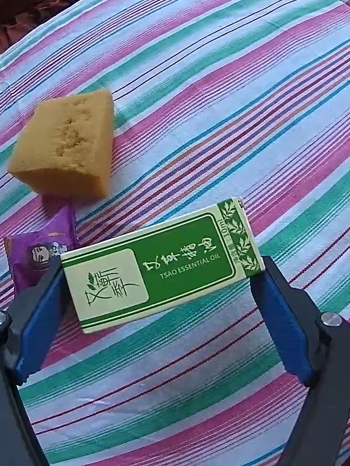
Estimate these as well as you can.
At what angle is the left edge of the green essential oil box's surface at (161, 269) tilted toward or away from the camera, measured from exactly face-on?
3 degrees toward the camera

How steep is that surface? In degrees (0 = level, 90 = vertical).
16 degrees

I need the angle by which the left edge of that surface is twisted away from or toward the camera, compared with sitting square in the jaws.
3 degrees toward the camera

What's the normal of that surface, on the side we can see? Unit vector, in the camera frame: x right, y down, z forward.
(0.09, -0.20, -0.98)

